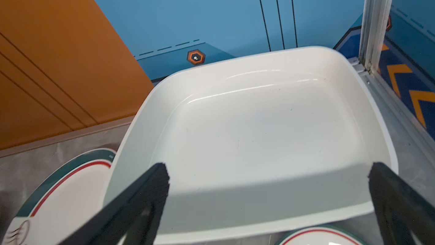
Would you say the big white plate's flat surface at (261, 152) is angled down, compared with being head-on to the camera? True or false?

false

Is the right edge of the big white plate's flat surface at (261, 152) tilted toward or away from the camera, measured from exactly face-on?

toward

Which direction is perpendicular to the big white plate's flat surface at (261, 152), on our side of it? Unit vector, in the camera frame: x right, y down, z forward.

(-0.34, -0.55, -0.77)

